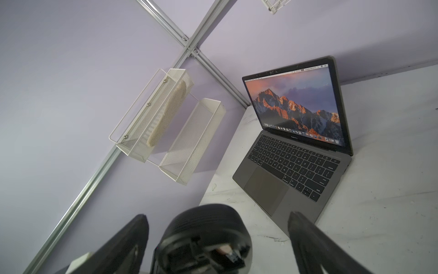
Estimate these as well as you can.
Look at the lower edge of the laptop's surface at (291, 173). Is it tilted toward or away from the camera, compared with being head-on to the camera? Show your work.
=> Normal (right, down, forward): [-0.74, -0.53, -0.42]
Result: Toward
